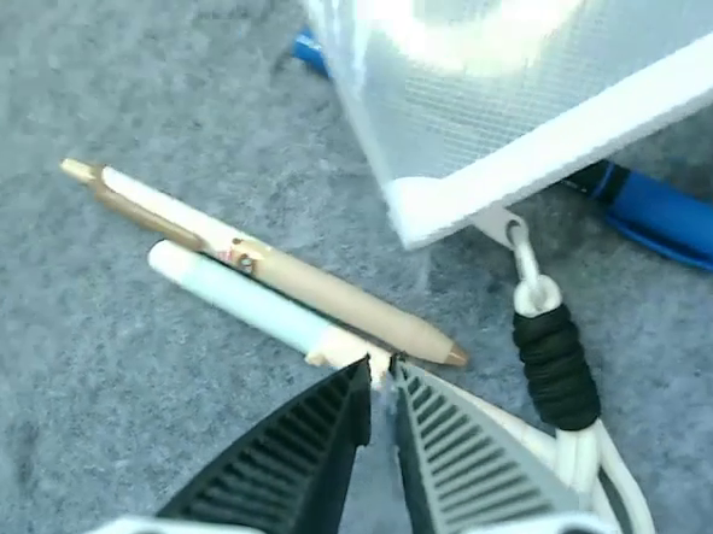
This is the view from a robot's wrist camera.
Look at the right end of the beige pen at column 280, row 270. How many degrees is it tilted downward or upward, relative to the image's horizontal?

26° downward

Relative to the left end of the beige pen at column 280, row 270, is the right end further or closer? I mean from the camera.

closer

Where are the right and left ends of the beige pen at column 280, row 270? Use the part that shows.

column 466, row 363 and column 62, row 162

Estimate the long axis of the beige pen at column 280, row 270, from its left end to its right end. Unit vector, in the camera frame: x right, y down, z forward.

x=0.88, y=0.43, z=-0.19

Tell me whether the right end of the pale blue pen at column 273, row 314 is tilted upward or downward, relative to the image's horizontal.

downward

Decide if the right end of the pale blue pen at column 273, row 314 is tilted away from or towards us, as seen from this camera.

towards us

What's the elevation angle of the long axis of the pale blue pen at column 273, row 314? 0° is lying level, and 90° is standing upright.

2°

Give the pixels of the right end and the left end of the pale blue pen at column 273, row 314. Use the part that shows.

column 385, row 373 and column 151, row 249

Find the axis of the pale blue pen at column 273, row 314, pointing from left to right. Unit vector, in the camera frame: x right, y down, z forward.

x=0.87, y=0.43, z=-0.24

